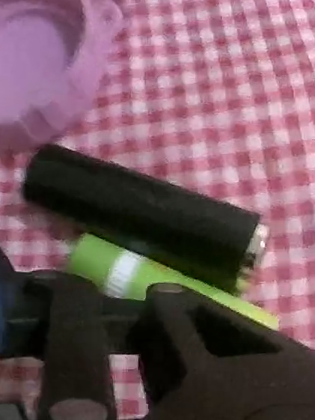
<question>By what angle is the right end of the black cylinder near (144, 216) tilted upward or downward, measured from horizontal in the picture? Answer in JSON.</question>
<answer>{"direction": "down", "degrees": 23}</answer>
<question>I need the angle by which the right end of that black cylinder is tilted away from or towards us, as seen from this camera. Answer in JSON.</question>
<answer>{"direction": "towards", "degrees": 19}</answer>
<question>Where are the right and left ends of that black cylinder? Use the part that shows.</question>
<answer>(258, 264) and (28, 167)</answer>
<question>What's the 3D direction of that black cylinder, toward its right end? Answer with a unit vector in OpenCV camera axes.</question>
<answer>x=0.88, y=0.36, z=-0.29</answer>
